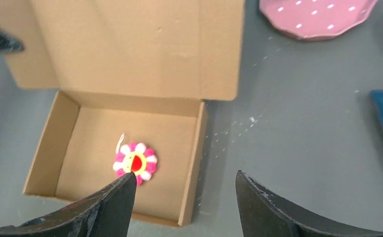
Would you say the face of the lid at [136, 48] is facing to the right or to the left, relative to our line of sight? Left
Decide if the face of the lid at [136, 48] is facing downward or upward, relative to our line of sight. Down
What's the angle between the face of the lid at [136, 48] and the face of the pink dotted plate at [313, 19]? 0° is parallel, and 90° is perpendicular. 51°
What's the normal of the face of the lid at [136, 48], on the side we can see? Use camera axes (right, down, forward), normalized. x=-0.28, y=0.49, z=-0.83
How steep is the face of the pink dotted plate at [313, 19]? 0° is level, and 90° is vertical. 1°
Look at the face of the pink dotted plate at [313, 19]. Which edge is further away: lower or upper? The upper edge
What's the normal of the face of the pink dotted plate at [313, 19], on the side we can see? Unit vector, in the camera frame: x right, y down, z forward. x=-0.16, y=-0.36, z=-0.92
